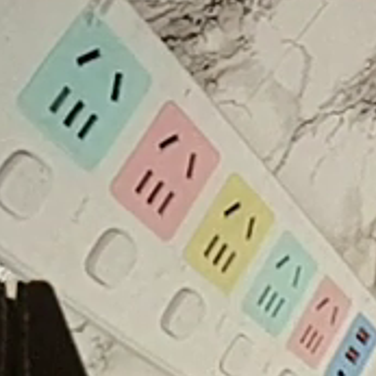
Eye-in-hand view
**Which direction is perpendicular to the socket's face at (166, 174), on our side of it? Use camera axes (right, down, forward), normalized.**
x=0.70, y=0.23, z=-0.68

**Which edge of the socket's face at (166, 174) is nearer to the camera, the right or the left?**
left

